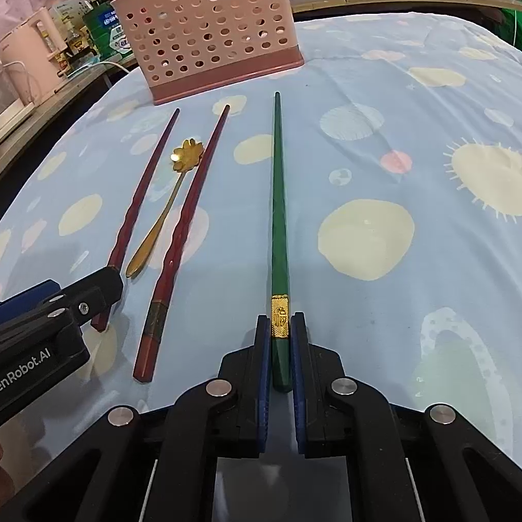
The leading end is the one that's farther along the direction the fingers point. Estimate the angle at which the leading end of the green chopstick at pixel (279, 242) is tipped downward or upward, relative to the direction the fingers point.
Up by 35°.
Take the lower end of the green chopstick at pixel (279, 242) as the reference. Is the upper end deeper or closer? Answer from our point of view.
Deeper.
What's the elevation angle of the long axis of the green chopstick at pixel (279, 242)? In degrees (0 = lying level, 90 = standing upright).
1°.
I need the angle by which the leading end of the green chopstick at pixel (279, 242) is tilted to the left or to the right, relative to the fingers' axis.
Left by 1°.
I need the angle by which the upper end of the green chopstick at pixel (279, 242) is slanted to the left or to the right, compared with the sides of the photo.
Left by 1°.
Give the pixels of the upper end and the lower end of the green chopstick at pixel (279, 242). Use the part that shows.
(276, 92) and (281, 392)
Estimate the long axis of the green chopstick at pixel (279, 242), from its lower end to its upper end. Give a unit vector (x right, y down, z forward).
(0.02, -0.79, 0.61)
